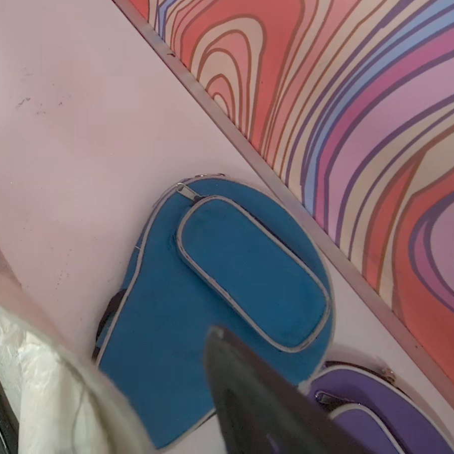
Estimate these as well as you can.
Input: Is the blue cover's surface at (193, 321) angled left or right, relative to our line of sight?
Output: right
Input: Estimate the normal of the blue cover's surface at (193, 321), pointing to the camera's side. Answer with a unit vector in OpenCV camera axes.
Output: [0.37, -0.26, -0.89]
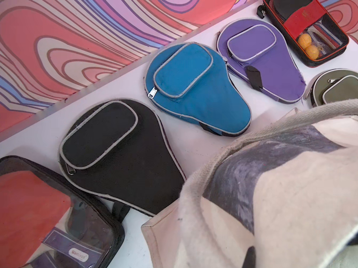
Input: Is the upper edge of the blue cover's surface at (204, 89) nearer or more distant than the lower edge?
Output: more distant
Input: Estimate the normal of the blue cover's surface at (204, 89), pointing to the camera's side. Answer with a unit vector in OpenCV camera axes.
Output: [-0.21, -0.28, -0.94]
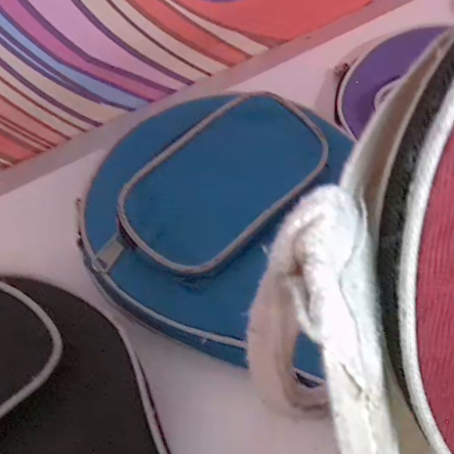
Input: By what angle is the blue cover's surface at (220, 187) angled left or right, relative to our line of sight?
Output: 6° left
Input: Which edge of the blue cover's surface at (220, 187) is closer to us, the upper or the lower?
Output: lower
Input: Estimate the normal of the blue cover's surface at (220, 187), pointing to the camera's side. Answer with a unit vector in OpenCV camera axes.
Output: [-0.08, -0.56, -0.82]
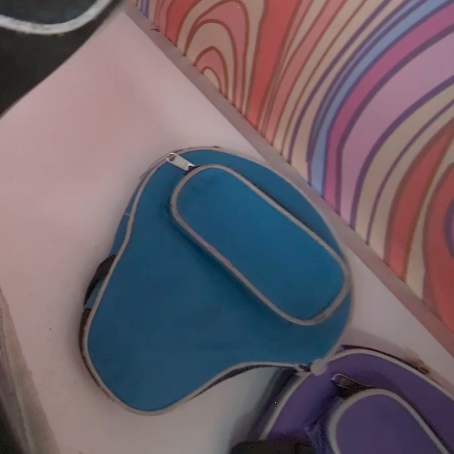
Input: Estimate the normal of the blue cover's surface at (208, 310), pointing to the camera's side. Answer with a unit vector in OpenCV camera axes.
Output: [0.46, -0.19, -0.87]
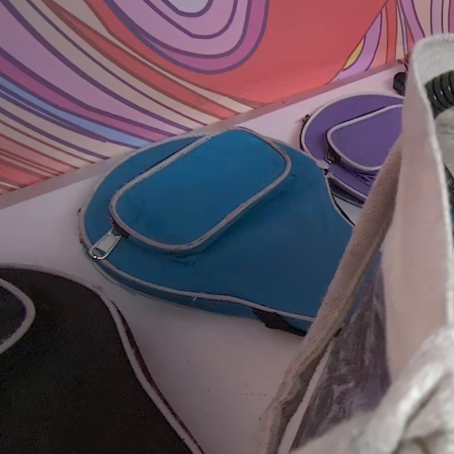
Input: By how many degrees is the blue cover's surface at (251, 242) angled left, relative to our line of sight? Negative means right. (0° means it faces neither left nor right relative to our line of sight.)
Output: 10
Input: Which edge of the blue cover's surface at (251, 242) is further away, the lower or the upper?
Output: upper
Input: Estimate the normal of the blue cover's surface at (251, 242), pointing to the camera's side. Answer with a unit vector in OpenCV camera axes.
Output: [-0.17, -0.53, -0.83]
